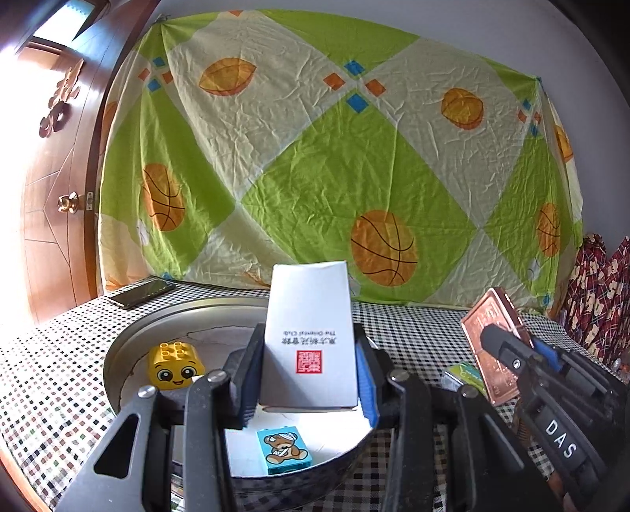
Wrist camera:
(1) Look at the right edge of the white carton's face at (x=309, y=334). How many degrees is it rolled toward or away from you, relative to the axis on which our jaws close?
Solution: 5 degrees toward
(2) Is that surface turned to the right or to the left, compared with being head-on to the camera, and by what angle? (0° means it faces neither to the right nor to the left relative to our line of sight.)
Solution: 4 degrees left
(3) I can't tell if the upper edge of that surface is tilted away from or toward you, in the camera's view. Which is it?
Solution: away
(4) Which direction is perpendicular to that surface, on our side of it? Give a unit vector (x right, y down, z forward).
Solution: (-0.05, -0.66, -0.75)
